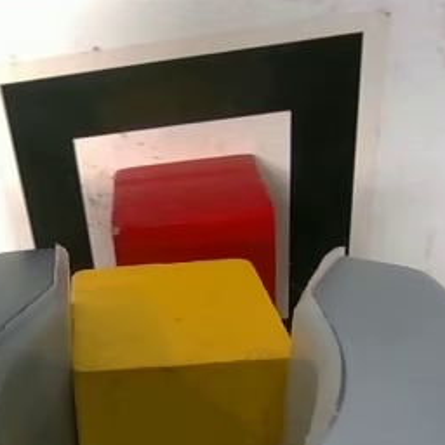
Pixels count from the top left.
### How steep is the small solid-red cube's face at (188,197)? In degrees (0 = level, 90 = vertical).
89°.

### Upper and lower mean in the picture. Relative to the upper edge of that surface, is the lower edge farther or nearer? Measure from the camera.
Nearer.

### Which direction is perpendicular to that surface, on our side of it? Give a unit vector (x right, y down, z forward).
[-0.05, -0.90, -0.43]

